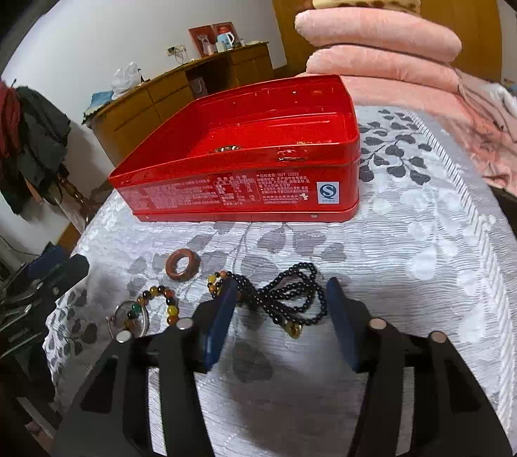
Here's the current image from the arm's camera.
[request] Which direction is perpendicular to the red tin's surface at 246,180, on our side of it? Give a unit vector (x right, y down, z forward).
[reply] [-0.24, 0.77, -0.60]
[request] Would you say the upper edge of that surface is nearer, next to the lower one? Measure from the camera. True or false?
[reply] true
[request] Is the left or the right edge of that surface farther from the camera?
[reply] left
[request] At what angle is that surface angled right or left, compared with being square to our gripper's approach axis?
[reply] 12 degrees left
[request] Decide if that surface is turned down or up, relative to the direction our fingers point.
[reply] down
